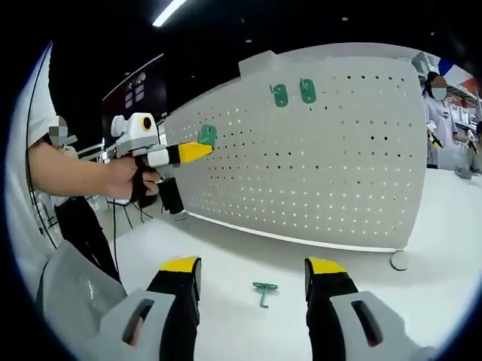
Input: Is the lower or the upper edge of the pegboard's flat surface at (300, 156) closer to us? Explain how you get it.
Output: Normal (right, down, forward): [-0.59, 0.32, -0.74]
Result: upper
